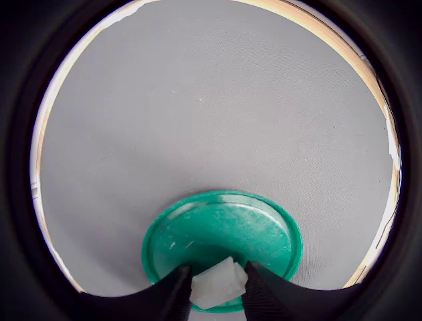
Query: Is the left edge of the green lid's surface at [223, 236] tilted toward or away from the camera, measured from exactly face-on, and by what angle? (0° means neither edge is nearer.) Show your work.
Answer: Normal (right, down, forward): x=0.00, y=0.01, z=-1.00
Result: 4° toward the camera
